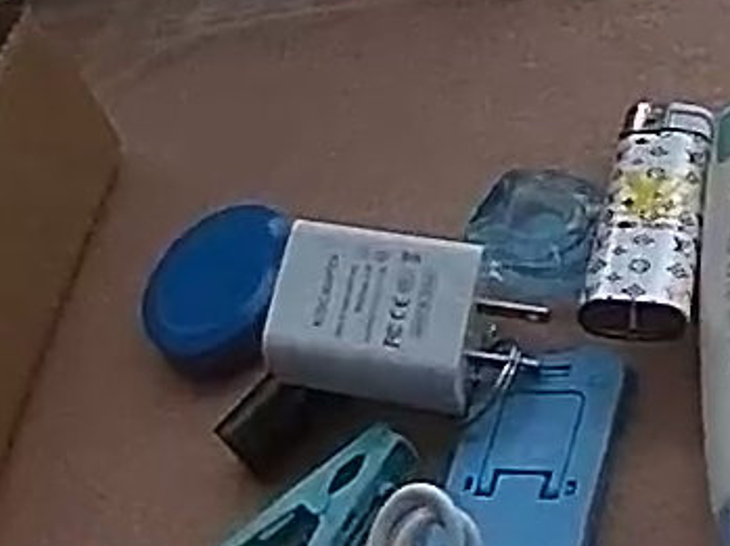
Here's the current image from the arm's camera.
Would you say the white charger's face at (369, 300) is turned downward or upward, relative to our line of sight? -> Upward.
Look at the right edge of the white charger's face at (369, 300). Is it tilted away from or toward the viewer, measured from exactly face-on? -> Toward the viewer.
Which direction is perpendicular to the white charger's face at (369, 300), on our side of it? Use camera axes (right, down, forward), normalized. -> (-0.18, -0.42, -0.89)
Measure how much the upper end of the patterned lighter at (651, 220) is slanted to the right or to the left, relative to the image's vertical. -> To the right by 10°.
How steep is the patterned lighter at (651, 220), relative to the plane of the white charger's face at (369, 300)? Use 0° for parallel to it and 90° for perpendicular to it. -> 25°.
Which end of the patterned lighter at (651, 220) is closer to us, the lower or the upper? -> The lower end.
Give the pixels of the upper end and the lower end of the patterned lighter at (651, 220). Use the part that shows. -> (673, 98) and (631, 342)
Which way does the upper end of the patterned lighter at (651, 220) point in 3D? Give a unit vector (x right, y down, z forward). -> (0.27, -0.64, 0.72)
